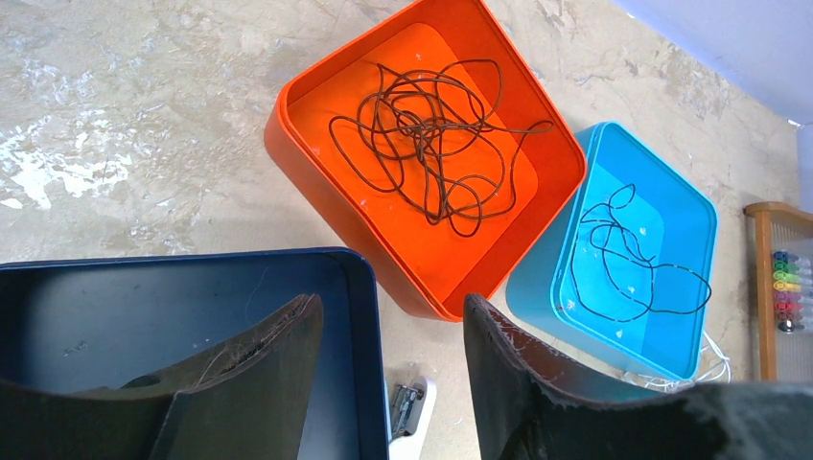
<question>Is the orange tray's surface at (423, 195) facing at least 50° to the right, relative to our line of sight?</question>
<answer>no</answer>
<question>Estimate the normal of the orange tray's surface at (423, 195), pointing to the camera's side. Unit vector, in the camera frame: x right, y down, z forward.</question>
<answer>x=0.43, y=-0.12, z=-0.89</answer>
